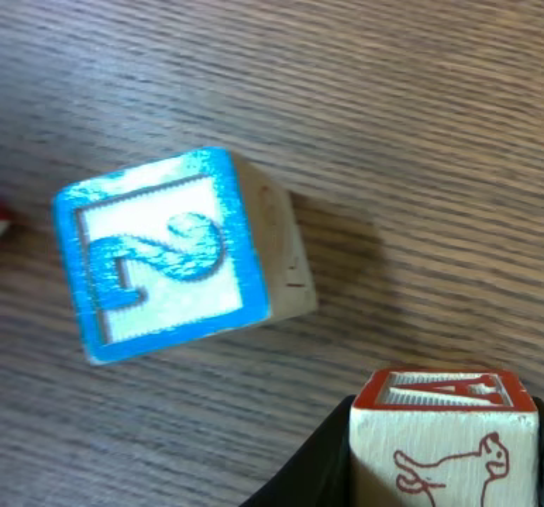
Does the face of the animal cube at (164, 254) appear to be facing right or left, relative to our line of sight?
Left
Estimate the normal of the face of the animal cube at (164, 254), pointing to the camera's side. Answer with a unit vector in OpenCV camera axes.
x=-0.34, y=-0.07, z=-0.94
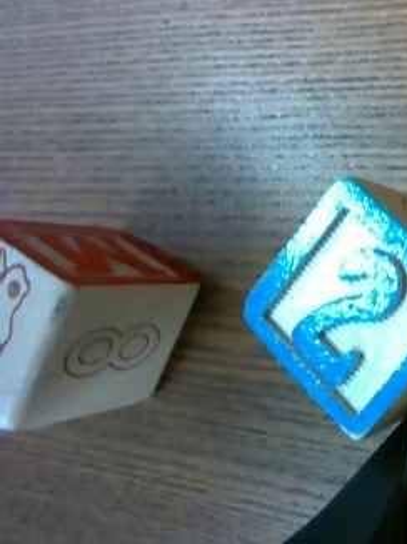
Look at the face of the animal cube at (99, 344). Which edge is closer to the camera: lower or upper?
Upper
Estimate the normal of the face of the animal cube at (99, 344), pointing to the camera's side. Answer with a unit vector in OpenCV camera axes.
x=0.63, y=0.44, z=-0.64
